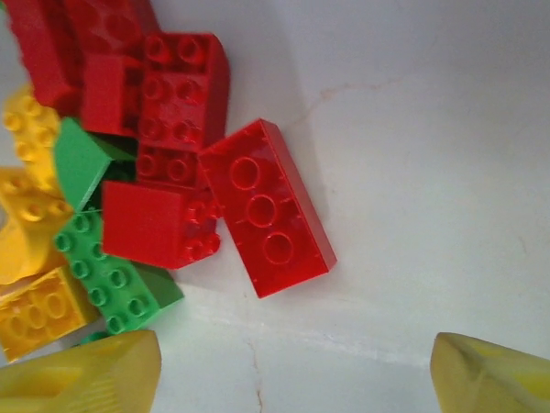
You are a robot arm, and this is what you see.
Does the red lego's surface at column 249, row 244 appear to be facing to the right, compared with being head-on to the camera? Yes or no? No
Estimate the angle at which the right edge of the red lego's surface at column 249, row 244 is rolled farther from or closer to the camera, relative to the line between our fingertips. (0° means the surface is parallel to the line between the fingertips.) 14 deg closer to the camera
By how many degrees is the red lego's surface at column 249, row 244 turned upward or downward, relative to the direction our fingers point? 22 deg upward
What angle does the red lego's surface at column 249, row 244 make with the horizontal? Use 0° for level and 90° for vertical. 3 deg
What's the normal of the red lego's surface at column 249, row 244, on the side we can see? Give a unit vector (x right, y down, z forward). [-0.30, 0.04, -0.95]
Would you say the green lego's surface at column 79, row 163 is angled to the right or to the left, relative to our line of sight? To the left
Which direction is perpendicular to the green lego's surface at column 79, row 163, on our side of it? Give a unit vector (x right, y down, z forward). [-0.34, 0.07, -0.94]
